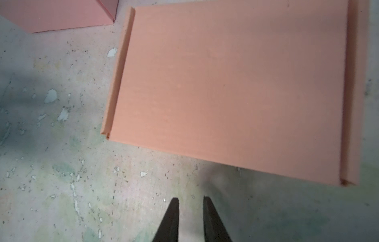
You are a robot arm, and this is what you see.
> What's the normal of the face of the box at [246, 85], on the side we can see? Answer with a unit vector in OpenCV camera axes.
x=-0.21, y=-0.16, z=-0.96
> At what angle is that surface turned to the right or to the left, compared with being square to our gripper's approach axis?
to the left by 15 deg
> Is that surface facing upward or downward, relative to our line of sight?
upward
